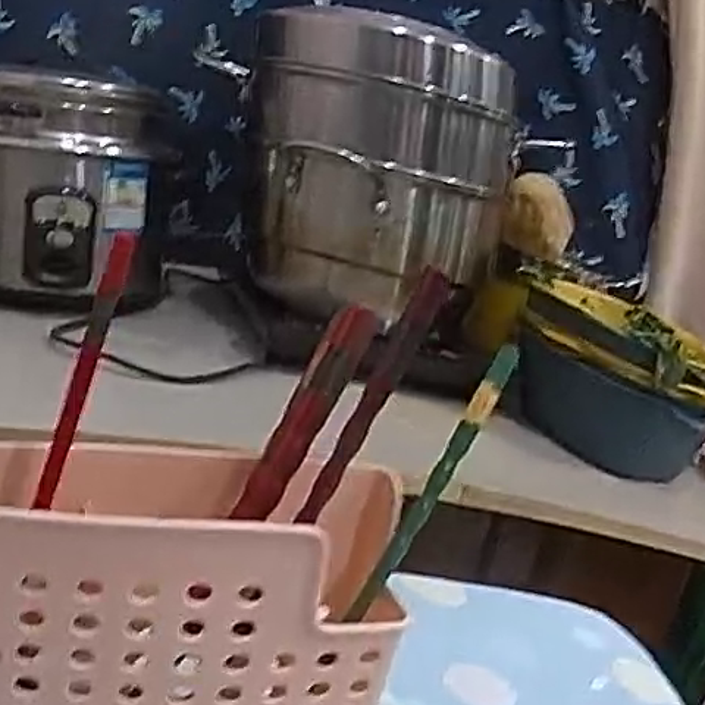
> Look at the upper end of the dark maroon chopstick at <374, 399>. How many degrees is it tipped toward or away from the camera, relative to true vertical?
away by 9 degrees
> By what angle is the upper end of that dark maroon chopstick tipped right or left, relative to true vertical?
right by 18 degrees
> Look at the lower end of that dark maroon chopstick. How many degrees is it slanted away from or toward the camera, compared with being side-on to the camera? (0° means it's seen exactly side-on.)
away by 7 degrees
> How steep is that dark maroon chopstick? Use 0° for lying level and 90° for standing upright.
70 degrees
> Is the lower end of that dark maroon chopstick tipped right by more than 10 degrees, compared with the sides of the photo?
no
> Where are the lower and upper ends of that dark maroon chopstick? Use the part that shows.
<300, 526> and <442, 271>
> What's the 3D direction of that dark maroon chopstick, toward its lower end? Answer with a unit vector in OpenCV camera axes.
(-0.49, 0.87, 0.09)
